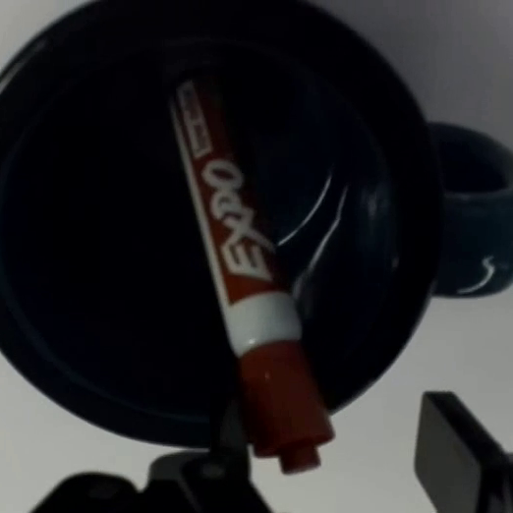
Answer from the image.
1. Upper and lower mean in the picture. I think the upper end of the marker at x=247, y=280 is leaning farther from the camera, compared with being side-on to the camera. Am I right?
Yes
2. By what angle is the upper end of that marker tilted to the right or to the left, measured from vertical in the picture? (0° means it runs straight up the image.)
17 degrees left
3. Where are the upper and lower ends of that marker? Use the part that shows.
x=186, y=80 and x=304, y=470
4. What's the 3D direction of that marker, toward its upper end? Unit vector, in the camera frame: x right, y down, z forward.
(-0.27, -0.85, 0.45)
